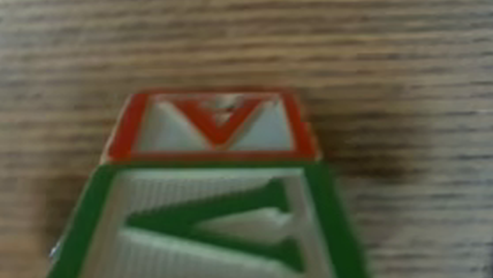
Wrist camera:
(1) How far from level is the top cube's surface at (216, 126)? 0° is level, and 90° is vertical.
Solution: 89°
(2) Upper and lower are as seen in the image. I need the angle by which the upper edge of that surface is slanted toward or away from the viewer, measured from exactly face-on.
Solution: away by 67°
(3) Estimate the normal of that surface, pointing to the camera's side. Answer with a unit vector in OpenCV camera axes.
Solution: [-0.02, -0.91, -0.42]
